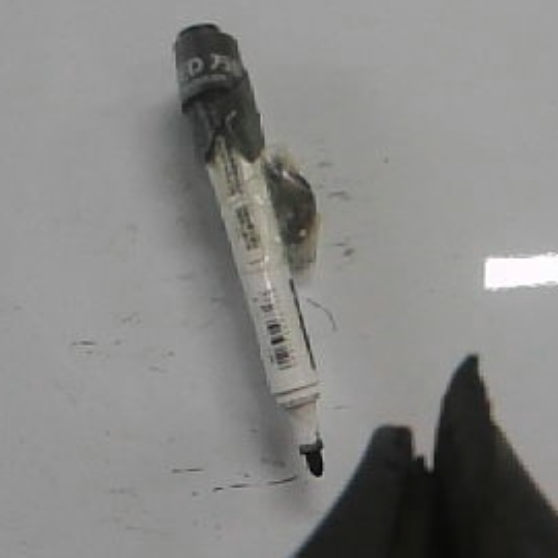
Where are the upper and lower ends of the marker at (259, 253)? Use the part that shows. (198, 25) and (318, 474)
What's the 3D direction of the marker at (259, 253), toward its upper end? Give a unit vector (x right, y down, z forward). x=-0.26, y=-0.97, z=0.04
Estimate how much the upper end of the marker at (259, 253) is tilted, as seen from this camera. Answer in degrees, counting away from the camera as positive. 4
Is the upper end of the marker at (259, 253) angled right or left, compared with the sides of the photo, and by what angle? 15° left.
